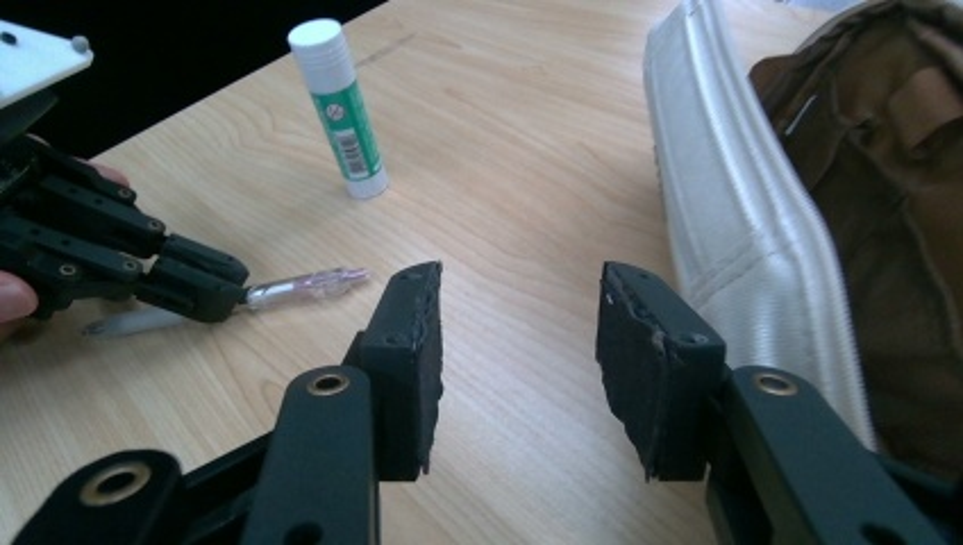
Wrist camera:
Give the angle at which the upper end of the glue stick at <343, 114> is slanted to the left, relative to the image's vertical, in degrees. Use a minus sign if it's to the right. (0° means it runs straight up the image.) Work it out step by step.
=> Ends: upper <310, 20>; lower <372, 196>
Result: 20
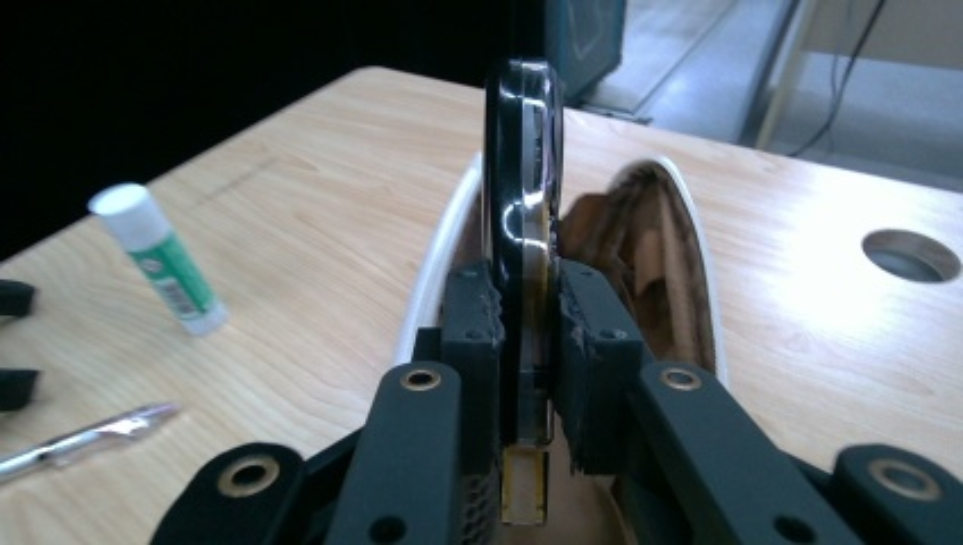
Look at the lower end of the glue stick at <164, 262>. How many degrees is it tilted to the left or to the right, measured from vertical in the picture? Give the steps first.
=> Ends: lower <212, 330>; upper <112, 187>
Result: right by 35 degrees
